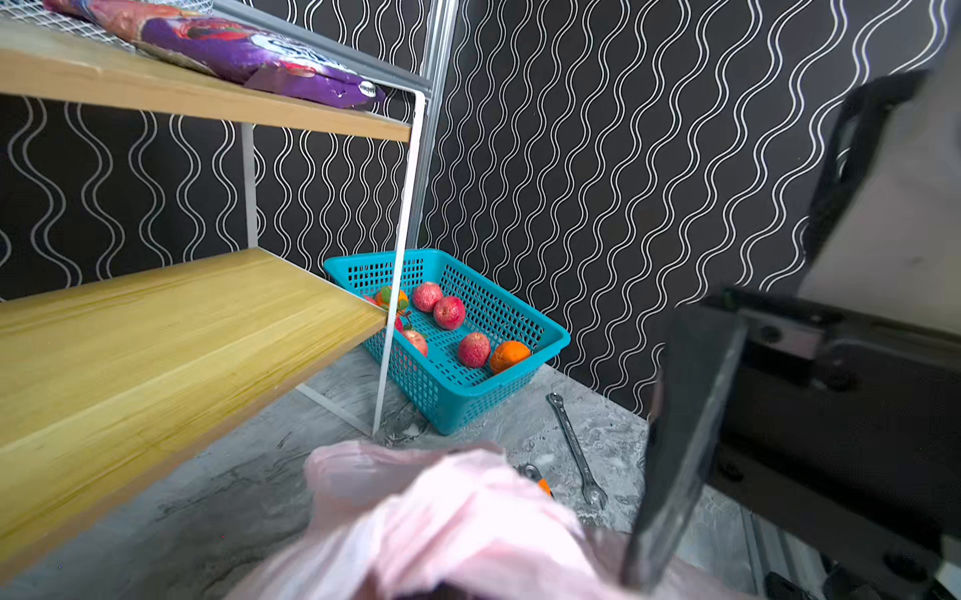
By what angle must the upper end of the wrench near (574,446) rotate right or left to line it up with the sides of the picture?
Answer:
turn it right by 22 degrees
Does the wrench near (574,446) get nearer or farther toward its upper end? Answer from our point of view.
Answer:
farther
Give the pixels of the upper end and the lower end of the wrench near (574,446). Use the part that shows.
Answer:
(552,392) and (600,510)
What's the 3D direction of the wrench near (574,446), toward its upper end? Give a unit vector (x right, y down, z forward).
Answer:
[-0.10, -0.47, 0.88]
